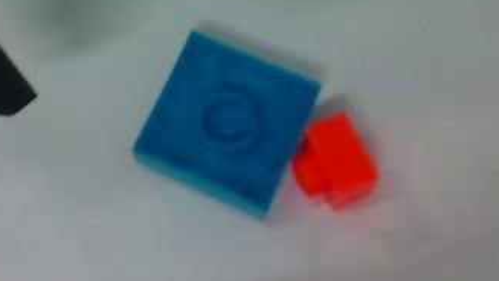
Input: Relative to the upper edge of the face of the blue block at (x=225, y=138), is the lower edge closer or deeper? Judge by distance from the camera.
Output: Closer.
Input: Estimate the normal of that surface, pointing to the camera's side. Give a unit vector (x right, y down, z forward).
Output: [0.07, -0.31, -0.95]
